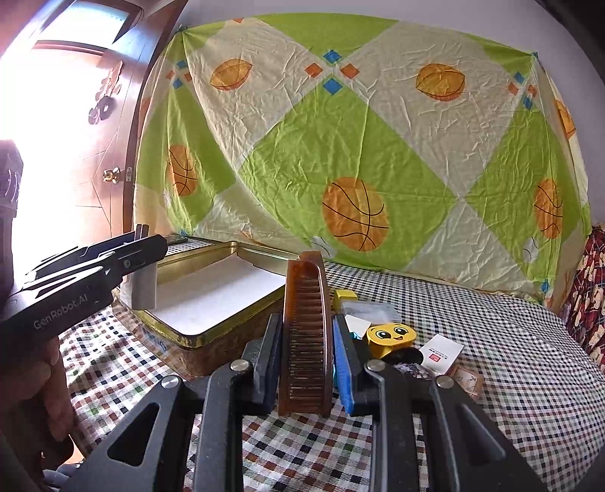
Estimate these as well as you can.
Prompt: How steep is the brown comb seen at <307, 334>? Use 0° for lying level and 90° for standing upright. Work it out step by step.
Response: Ends: upper <306, 251>; lower <308, 417>
Axis, lower to upper (right, down, forward): x=0.00, y=-0.71, z=0.70
Up: x=0.12, y=-0.97, z=-0.23
Result: 32°.

